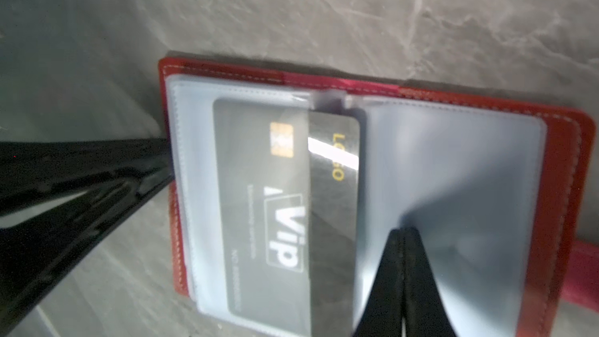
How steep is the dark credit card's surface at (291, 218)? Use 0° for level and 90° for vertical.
1°
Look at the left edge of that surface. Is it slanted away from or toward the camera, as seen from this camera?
away
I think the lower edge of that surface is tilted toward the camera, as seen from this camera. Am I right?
nope
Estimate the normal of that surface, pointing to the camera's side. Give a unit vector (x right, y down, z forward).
[-0.52, 0.39, -0.76]
